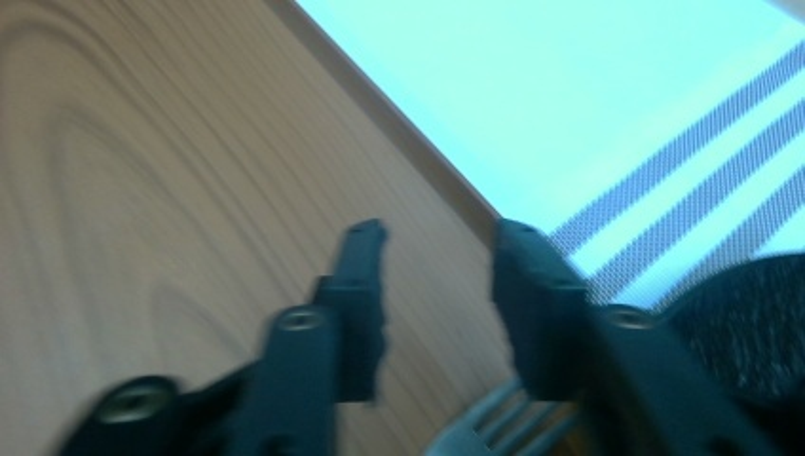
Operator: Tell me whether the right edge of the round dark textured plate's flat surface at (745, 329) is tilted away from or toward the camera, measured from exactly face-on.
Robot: Away
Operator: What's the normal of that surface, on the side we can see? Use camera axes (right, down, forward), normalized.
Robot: x=0.19, y=-0.14, z=-0.97
